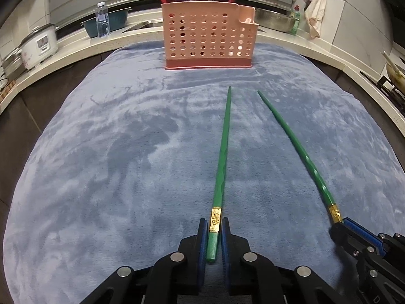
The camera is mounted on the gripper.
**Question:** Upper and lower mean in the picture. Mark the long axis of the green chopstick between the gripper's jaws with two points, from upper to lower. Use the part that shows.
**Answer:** <230, 86> and <210, 262>

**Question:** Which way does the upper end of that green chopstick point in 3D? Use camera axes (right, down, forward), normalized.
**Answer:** (0.15, -0.72, 0.68)

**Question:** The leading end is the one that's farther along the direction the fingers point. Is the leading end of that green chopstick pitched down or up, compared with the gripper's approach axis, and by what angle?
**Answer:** 39° up

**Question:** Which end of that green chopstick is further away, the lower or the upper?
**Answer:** upper

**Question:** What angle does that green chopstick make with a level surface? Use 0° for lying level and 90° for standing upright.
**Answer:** 3°

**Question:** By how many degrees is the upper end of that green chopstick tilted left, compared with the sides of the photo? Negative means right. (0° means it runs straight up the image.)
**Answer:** -6

